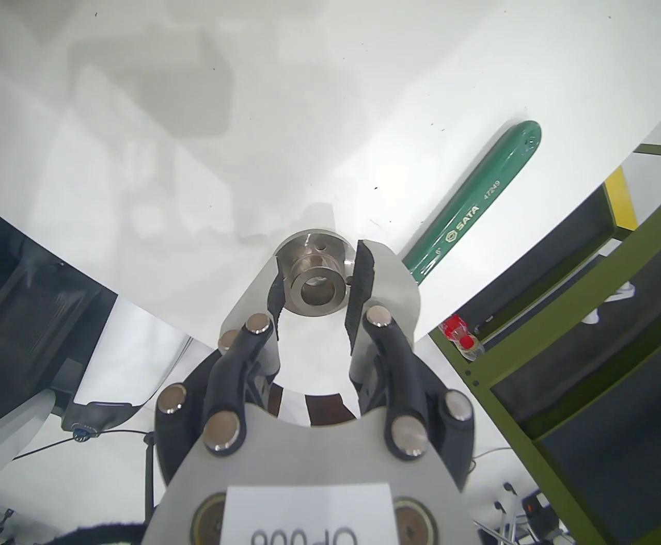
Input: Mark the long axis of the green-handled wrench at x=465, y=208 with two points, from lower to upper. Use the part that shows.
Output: x=408, y=274 and x=537, y=122
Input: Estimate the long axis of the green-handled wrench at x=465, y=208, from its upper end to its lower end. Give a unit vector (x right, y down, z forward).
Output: [-0.57, 0.75, 0.32]
